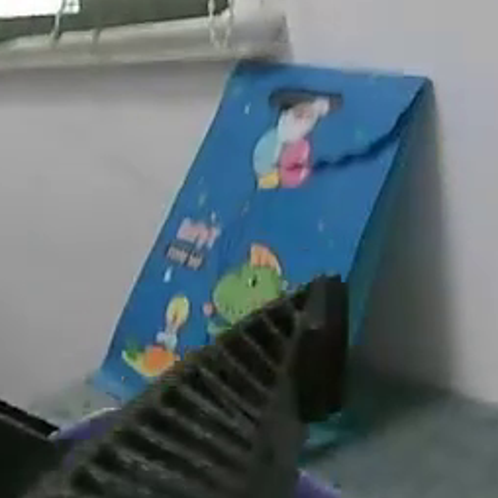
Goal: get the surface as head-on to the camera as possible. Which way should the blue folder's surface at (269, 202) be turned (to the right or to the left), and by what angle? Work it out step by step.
Normal (right, down, forward): (-0.69, -0.29, -0.66)
Result: Turn it right by 46°.
